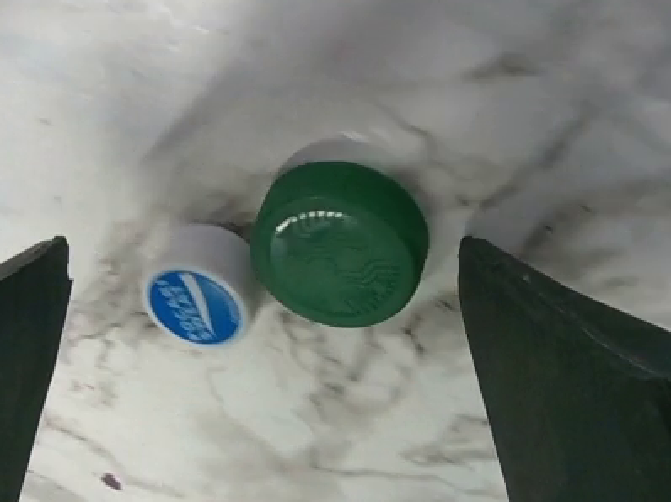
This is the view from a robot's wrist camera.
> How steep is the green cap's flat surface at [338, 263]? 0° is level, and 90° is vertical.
4 degrees
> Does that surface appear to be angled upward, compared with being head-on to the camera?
No
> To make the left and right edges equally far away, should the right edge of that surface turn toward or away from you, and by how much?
Turn it 13 degrees away from me
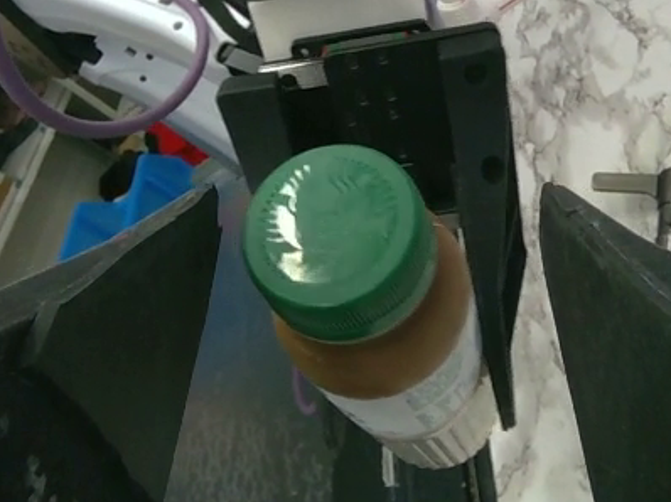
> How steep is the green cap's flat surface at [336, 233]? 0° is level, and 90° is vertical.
28 degrees
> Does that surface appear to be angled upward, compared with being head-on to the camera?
Yes
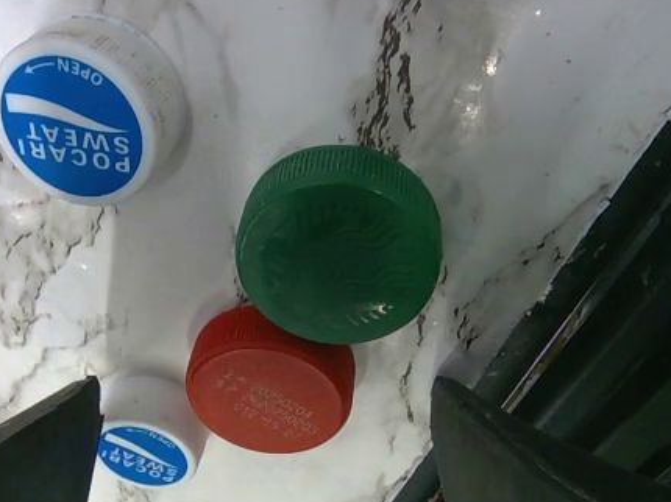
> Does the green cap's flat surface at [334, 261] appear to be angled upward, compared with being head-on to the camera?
No
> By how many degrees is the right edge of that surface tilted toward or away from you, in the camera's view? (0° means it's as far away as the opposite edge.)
6 degrees toward
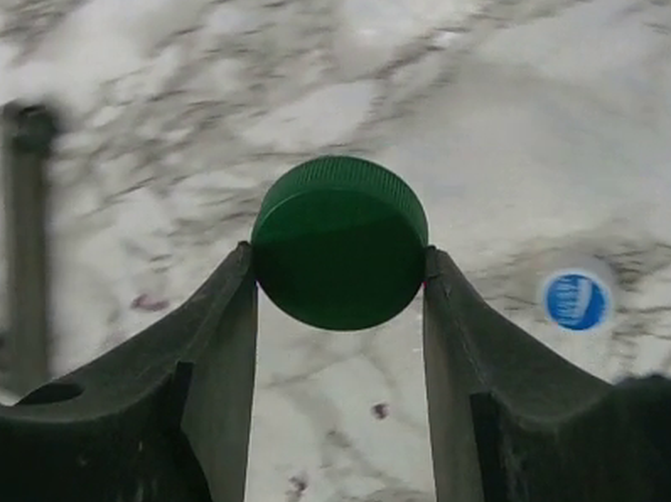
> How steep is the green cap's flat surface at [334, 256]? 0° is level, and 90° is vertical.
21 degrees
